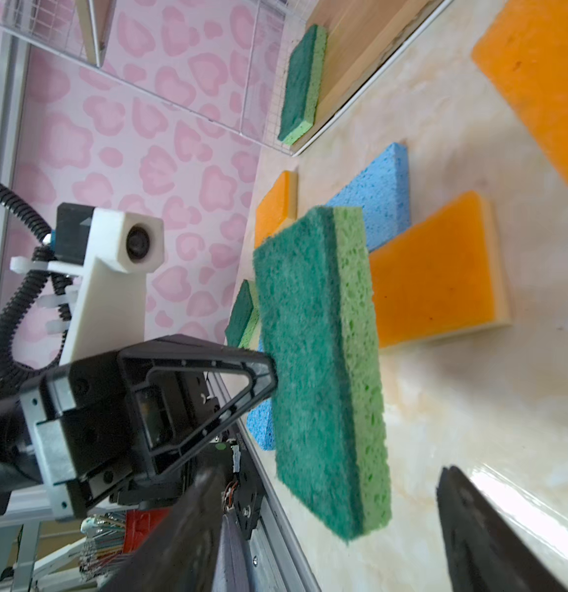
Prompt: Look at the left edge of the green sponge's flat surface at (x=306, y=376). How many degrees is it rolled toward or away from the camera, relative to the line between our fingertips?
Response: away from the camera by 56 deg

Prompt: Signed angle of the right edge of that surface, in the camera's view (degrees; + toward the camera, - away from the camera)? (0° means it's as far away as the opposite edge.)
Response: 61

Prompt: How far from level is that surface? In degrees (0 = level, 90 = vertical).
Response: 12 deg

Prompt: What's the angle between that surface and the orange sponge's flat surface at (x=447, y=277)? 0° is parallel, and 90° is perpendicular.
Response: 12 deg

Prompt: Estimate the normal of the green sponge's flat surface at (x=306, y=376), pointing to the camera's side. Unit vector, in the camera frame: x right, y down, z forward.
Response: [-0.89, 0.05, -0.45]

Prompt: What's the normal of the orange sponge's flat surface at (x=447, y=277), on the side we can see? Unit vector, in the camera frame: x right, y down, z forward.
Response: [-0.91, -0.16, -0.39]

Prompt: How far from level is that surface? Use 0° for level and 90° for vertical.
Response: 1 deg

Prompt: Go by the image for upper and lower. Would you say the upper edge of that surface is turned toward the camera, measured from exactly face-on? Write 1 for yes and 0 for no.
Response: 0

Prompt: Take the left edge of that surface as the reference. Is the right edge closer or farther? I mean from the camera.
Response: closer

